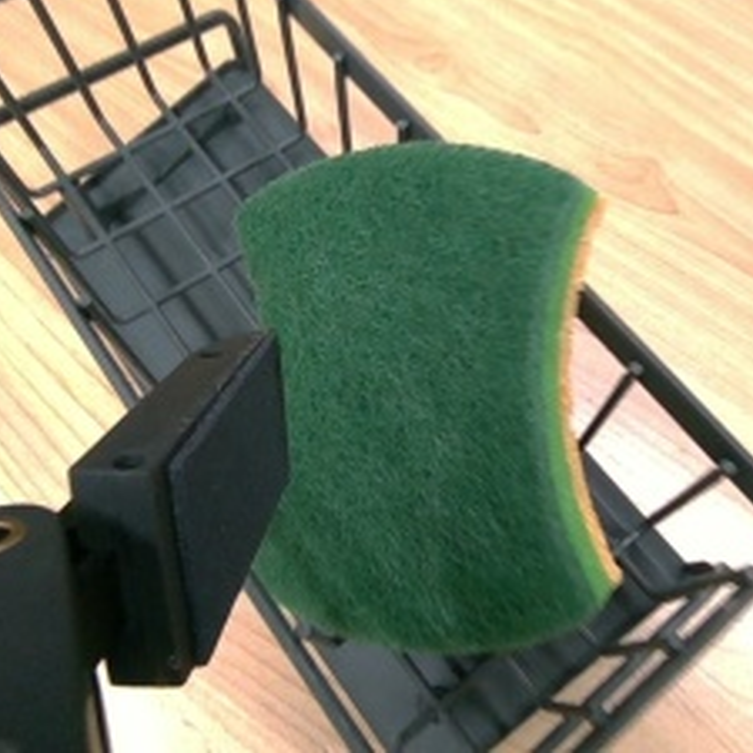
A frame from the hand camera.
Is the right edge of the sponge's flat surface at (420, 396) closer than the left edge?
Yes.
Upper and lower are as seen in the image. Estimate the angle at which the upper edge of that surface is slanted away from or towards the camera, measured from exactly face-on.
Towards by 4 degrees.
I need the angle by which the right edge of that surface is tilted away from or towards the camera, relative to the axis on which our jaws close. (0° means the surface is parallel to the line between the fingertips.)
Towards by 19 degrees.
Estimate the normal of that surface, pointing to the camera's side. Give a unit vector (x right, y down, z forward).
[-0.44, 0.04, -0.90]
